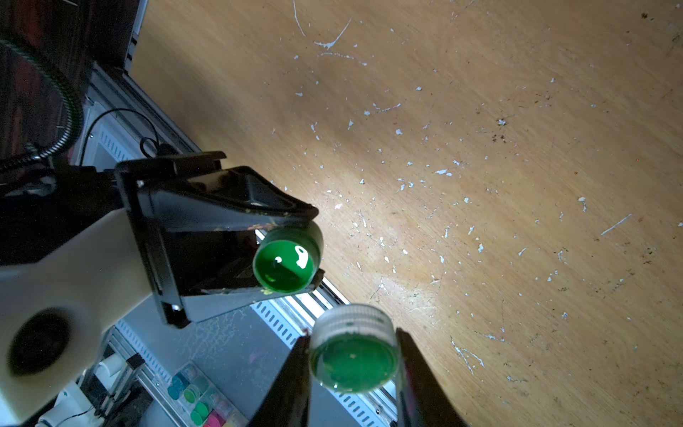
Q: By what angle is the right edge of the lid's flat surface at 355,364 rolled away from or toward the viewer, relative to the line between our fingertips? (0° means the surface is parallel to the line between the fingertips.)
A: 2 deg toward
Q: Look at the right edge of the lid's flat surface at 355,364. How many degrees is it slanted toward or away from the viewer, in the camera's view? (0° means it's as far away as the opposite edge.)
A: 1 deg toward
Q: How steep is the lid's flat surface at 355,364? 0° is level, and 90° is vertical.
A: 16 deg
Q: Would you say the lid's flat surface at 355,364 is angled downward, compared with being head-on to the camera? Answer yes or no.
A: yes
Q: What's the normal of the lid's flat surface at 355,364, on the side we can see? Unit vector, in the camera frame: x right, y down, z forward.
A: x=-0.06, y=0.27, z=-0.96
